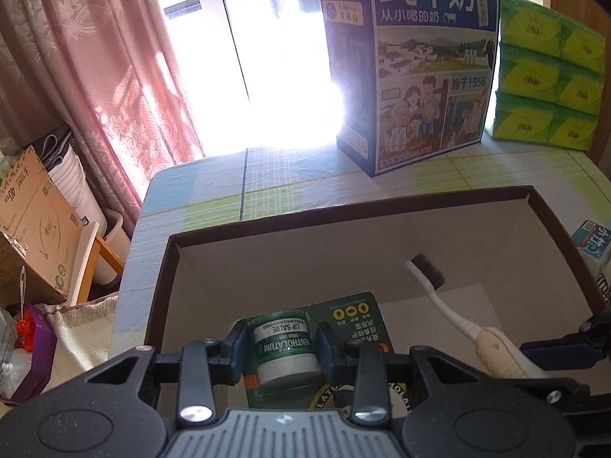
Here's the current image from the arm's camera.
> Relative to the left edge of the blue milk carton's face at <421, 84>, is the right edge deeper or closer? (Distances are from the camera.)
deeper
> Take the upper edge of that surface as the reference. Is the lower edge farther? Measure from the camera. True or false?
true
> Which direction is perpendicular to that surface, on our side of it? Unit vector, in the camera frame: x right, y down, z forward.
(0.39, 0.64, -0.66)
